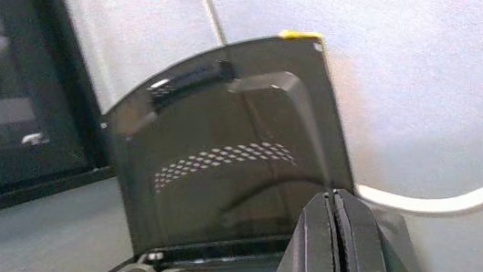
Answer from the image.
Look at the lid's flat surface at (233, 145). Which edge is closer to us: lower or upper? upper
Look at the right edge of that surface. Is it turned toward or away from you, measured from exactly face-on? toward
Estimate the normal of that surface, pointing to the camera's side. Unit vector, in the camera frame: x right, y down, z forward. [-0.55, 0.20, -0.81]
